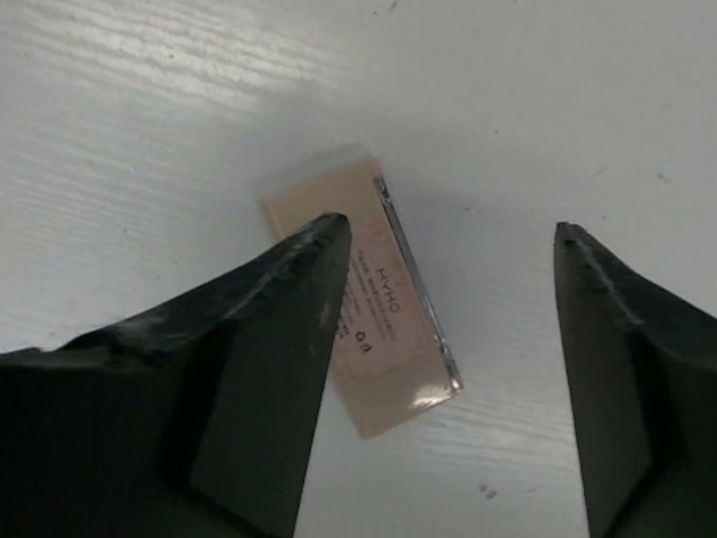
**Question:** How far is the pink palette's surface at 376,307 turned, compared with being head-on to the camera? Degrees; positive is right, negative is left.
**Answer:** 7

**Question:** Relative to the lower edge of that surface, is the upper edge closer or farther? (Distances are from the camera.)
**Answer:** Closer

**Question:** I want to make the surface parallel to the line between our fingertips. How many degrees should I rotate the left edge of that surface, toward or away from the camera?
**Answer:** Turn it 15 degrees away from the camera

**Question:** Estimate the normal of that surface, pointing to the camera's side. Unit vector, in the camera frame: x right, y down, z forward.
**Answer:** [0.08, 0.24, -0.97]

